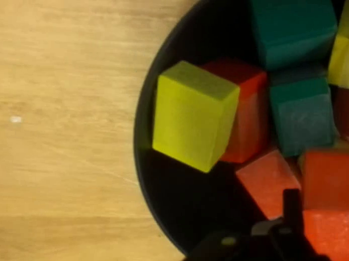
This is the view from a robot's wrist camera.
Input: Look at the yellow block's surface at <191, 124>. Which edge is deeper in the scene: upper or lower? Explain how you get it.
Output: Normal (right, down, forward): [-0.46, 0.38, -0.80]
Result: Lower
